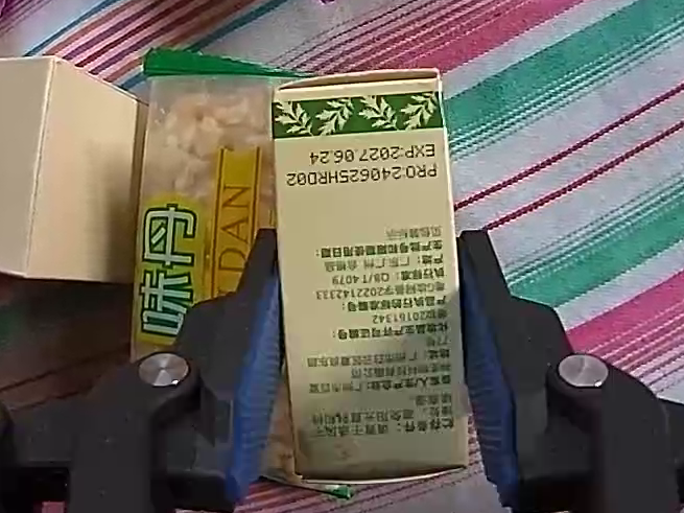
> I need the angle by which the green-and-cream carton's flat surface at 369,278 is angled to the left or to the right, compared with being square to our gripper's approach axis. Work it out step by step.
Normal (right, down, forward): x=-0.09, y=0.03, z=-1.00
Fingers: x=0.04, y=-0.51, z=0.86
Result: to the left by 3°
